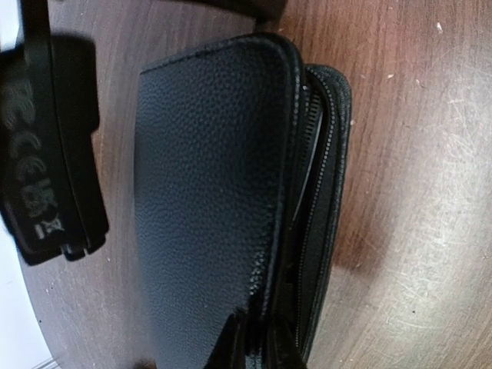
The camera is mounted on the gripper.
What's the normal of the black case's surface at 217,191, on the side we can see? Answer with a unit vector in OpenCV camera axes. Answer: (-0.69, 0.07, -0.72)
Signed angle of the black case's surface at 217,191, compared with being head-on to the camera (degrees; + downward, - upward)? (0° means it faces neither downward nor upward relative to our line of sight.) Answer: 8
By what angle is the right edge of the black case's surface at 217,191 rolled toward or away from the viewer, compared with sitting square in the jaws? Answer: Toward the viewer by 42 degrees
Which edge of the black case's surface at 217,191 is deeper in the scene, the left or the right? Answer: The left edge
